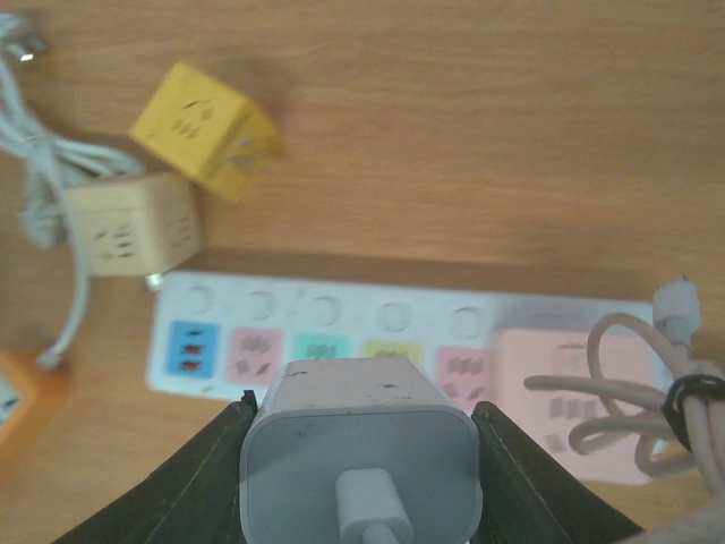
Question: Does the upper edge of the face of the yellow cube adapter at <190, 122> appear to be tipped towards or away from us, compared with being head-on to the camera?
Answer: away from us

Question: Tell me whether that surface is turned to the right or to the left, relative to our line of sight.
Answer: to the left

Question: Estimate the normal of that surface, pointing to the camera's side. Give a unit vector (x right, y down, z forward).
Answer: [-0.18, -0.14, -0.97]

